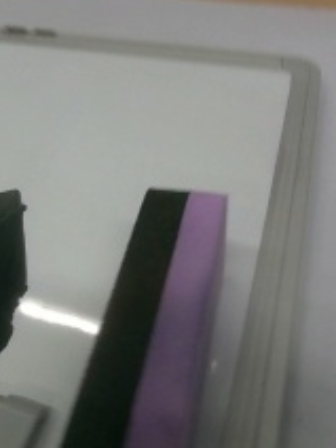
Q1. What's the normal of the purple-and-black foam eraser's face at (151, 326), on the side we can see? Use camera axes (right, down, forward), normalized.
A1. (-0.05, -0.65, -0.76)

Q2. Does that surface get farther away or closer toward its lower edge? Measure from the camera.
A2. closer

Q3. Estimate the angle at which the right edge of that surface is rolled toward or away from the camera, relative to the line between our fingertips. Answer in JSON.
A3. {"direction": "toward", "degrees": 4}

